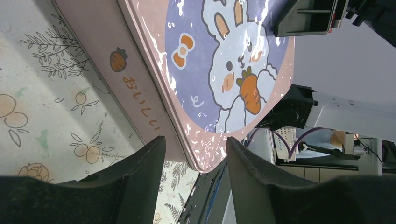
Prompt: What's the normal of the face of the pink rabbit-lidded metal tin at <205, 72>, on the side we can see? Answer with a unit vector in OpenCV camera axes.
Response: (0.68, 0.19, -0.70)

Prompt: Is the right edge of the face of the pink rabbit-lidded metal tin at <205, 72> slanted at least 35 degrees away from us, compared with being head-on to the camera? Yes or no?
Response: yes

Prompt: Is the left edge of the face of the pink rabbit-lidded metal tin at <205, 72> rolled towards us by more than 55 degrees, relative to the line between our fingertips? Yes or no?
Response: no

